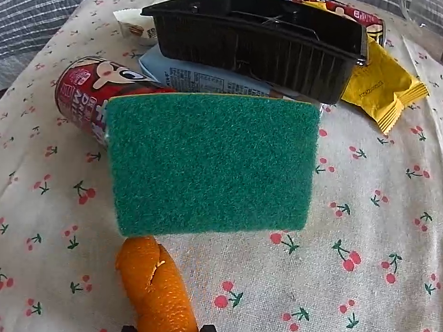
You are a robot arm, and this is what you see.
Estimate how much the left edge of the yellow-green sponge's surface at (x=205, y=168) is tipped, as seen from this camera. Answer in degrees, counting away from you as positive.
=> -7
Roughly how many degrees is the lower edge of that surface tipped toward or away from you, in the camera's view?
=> Away from me by 15°.
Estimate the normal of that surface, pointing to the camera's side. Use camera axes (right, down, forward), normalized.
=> [0.16, 0.25, -0.96]
